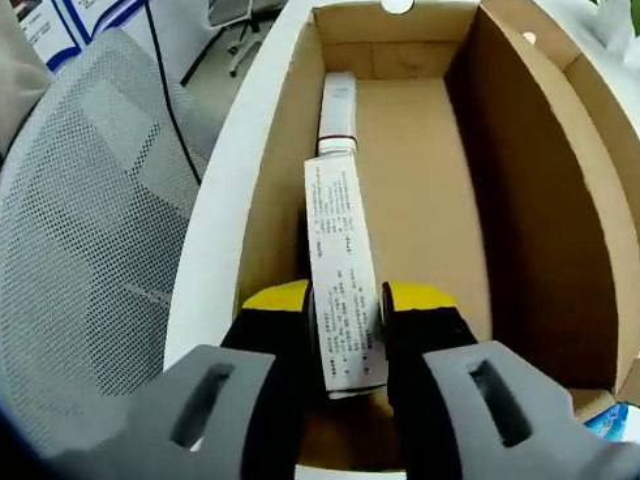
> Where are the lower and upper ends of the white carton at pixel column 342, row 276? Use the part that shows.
column 356, row 395 and column 331, row 154
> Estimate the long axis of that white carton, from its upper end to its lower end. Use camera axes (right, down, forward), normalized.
[0.04, 0.91, -0.42]
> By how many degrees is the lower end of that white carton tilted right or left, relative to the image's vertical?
6° right
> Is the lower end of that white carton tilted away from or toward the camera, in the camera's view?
Toward
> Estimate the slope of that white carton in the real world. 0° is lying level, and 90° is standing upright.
5°
